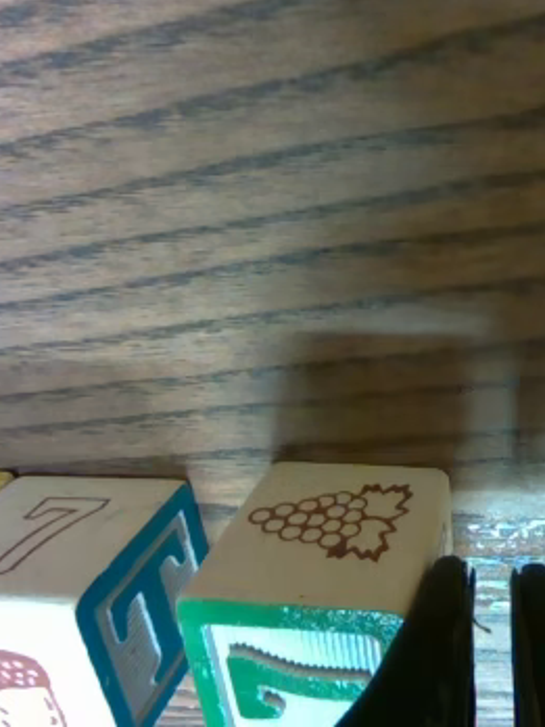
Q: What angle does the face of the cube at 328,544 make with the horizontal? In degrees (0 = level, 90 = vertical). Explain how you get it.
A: Normal (right, down, forward): [-0.14, -0.89, -0.43]
Up: [-0.37, 0.42, -0.83]
Result: 88°
